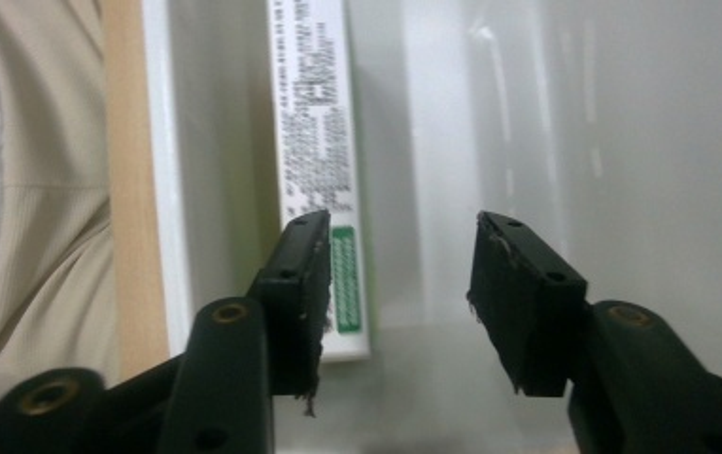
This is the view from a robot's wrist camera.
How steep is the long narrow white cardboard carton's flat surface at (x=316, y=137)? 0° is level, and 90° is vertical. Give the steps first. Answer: Normal (right, down, forward): [0.00, -0.03, -1.00]
Up: [-0.01, -0.03, -1.00]
Result: 1°
